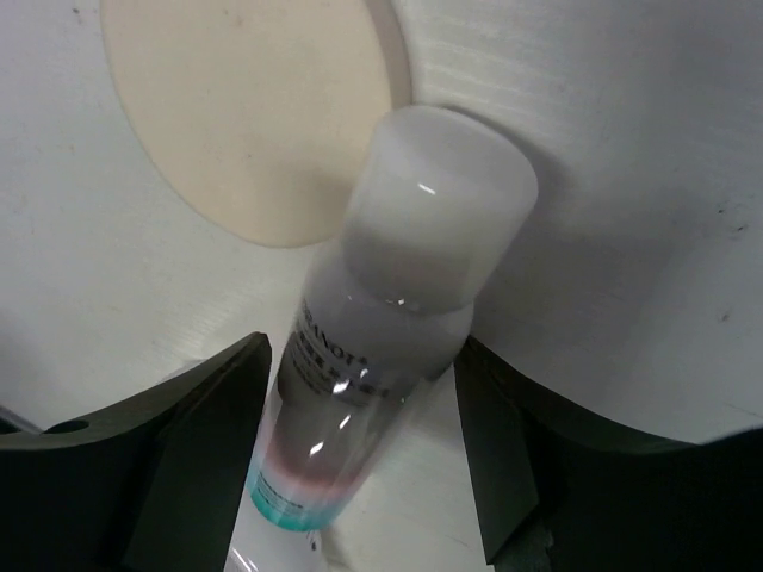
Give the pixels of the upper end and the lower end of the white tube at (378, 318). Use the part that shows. (474, 119) and (278, 527)
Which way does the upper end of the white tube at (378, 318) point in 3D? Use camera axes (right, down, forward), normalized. (0.36, -0.78, -0.51)
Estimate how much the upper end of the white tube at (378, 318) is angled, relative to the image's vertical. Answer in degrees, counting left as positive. -26
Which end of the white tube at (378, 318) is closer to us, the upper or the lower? Upper.
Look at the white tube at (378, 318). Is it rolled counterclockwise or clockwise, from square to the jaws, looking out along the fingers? Clockwise.
